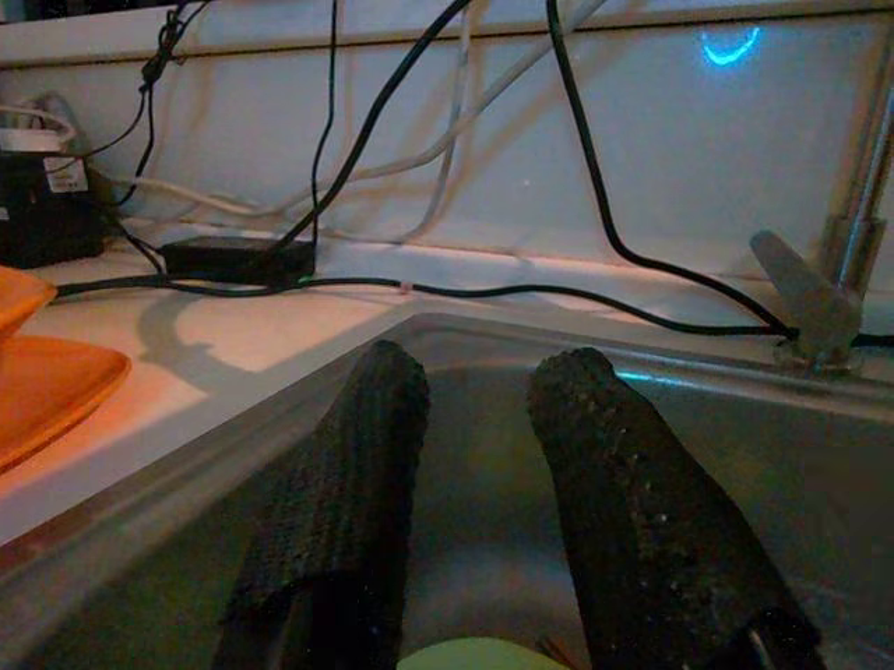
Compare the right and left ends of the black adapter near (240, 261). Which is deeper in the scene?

The left end.

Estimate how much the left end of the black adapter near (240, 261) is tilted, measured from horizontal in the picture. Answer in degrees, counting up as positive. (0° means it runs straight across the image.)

6

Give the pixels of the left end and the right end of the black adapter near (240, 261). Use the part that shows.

(159, 251) and (315, 269)

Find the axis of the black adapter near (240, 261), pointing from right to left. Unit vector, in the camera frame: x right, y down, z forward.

x=-0.96, y=-0.13, z=0.24

